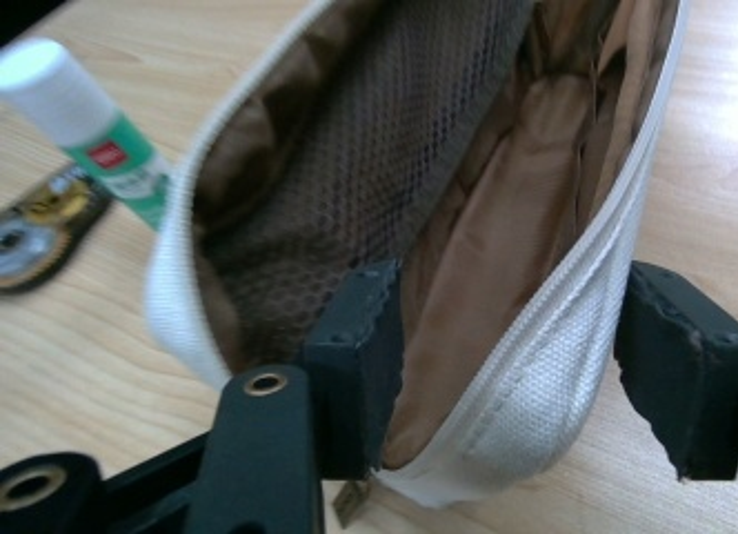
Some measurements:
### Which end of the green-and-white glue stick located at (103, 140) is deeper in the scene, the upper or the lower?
lower

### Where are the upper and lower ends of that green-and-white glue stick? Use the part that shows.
(16, 43) and (172, 218)

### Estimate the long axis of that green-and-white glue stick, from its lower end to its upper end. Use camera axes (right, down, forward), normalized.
(-0.27, -0.60, -0.75)

